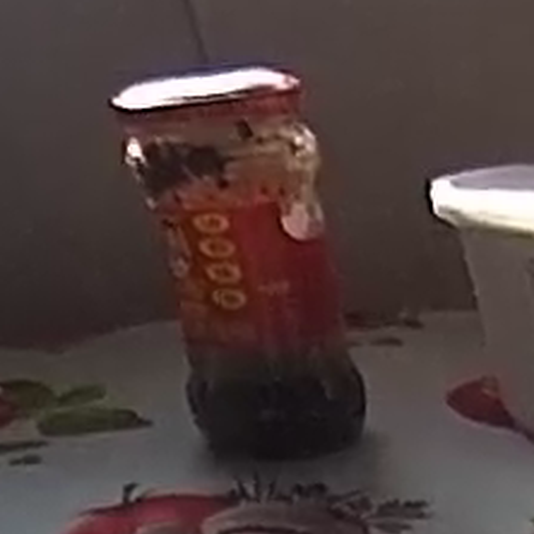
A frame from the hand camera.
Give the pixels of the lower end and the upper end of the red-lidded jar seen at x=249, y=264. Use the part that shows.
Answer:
x=286, y=459 and x=201, y=72
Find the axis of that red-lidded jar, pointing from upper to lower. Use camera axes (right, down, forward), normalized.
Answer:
[0.14, 0.97, 0.21]
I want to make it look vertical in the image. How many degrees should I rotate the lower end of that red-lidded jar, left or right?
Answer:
turn it left by 12°
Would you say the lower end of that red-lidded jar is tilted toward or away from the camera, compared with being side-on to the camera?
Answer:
away
